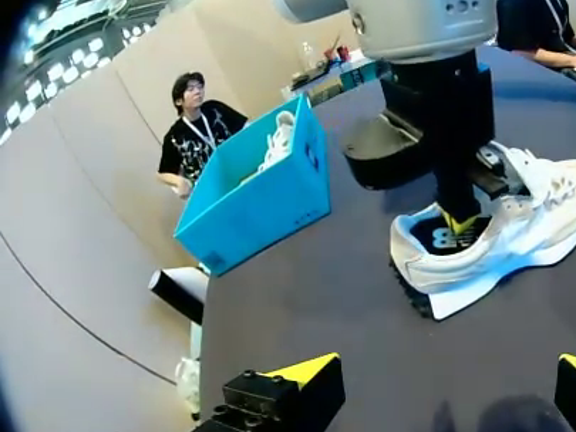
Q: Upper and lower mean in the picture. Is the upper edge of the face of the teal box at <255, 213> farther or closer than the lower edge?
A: closer
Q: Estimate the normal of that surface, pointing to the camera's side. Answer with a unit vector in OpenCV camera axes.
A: x=-0.01, y=0.63, z=-0.78
